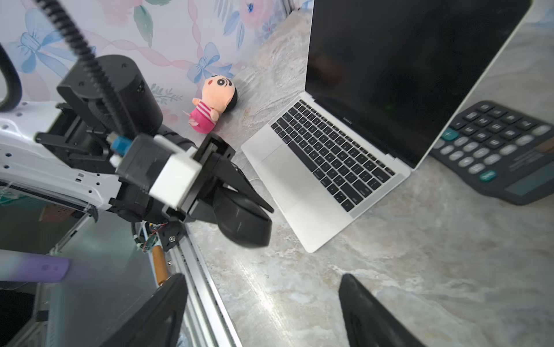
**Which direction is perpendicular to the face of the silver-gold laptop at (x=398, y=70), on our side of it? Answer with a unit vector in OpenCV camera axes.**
x=-0.83, y=0.45, z=-0.33

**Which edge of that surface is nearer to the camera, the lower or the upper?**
the upper edge

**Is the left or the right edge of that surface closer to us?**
the right edge

